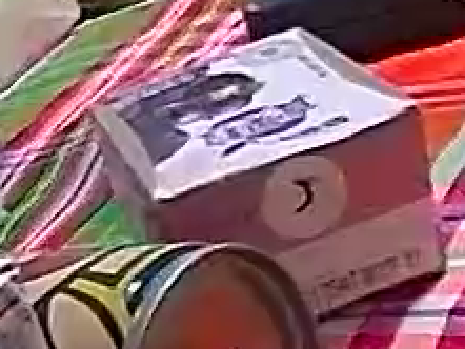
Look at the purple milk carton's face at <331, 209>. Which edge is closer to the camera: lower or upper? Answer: Upper.
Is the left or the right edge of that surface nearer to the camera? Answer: Left.
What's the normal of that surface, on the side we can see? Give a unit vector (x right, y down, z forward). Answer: x=0.27, y=0.28, z=-0.92
